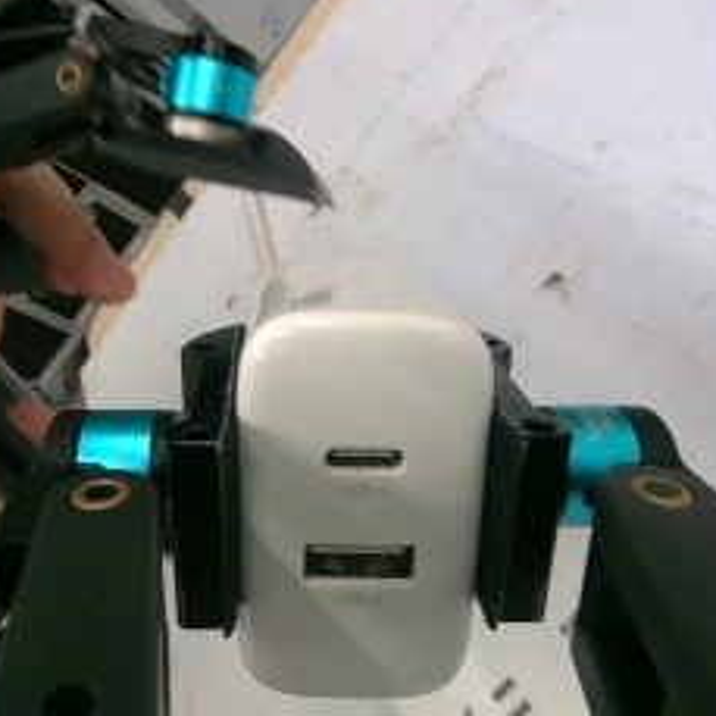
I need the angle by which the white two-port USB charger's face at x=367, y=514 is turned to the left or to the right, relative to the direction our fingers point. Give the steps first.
Normal (right, down, forward): x=0.09, y=0.25, z=-0.96
Fingers: x=-0.13, y=-0.32, z=0.94
Result: 2° to the left

